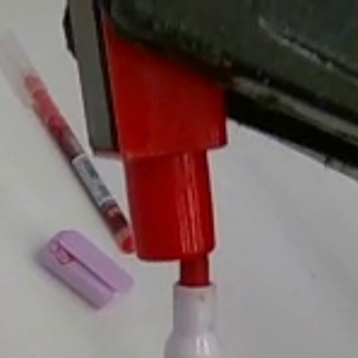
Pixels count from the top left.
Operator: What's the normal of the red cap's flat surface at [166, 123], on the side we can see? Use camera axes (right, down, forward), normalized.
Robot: [0.29, 0.14, -0.95]
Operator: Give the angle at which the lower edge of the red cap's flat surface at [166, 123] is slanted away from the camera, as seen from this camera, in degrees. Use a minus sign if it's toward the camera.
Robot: 5
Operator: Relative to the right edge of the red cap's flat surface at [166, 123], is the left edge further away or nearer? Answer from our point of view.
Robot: nearer
